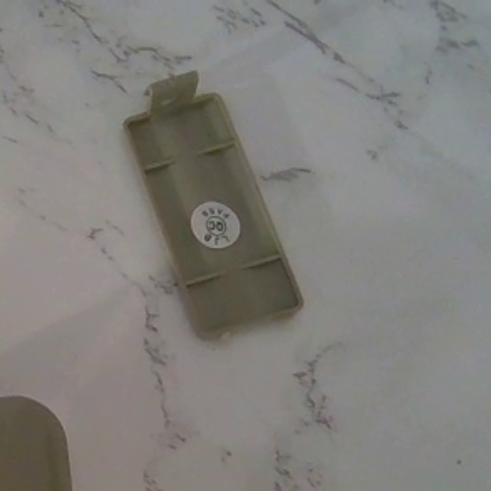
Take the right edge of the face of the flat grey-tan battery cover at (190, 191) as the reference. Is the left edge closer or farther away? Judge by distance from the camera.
closer
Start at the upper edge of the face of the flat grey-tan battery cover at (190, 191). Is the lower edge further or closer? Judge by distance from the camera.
closer
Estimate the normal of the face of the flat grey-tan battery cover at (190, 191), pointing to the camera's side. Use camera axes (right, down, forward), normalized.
(0.23, -0.41, -0.88)
